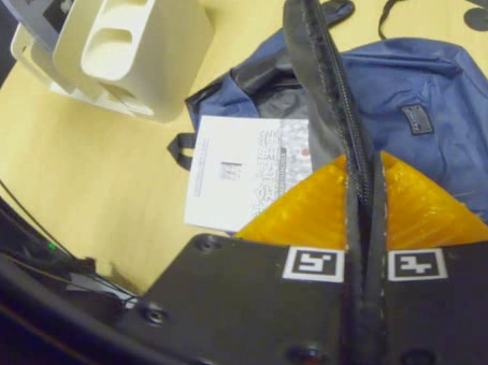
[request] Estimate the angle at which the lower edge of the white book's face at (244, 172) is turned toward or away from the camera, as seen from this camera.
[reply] 19 deg toward
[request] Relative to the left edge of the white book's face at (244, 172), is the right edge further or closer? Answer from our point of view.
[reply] closer
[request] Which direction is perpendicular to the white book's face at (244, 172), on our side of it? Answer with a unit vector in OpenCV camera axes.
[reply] x=-0.38, y=-0.27, z=-0.88
